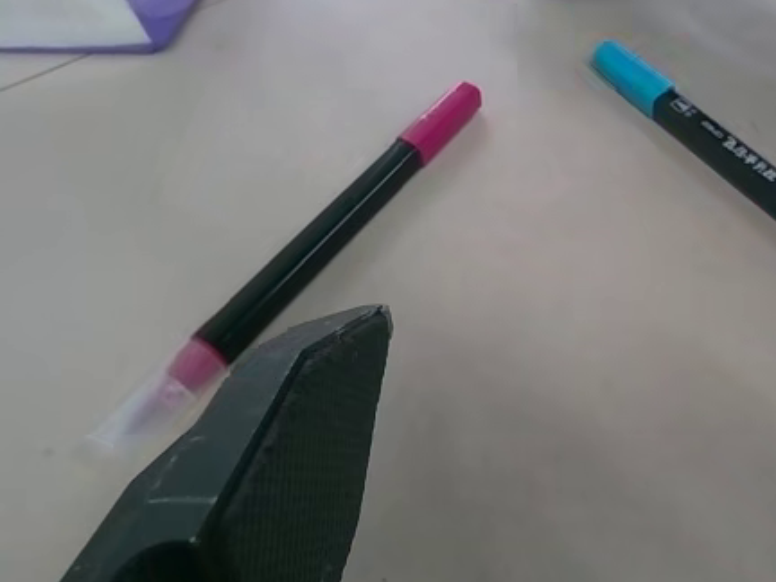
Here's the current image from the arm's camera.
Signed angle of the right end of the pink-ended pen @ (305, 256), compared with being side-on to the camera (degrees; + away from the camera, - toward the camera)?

21

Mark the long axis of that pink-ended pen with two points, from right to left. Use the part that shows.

(475, 87) and (111, 450)

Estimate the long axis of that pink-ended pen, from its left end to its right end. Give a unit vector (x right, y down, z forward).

[0.61, -0.71, 0.36]

